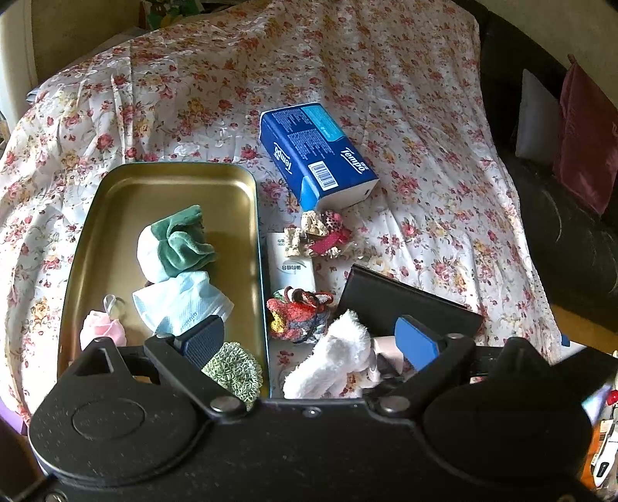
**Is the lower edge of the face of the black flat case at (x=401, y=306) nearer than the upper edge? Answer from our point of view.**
nope

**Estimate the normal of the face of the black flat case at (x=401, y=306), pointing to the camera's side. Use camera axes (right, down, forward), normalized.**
(-0.17, 0.20, -0.96)

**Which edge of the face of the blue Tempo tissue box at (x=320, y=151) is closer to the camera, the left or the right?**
the left edge

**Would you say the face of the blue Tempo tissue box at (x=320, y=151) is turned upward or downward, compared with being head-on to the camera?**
upward

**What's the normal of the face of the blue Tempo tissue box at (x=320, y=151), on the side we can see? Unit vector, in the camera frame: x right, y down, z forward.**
(0.21, -0.39, -0.90)

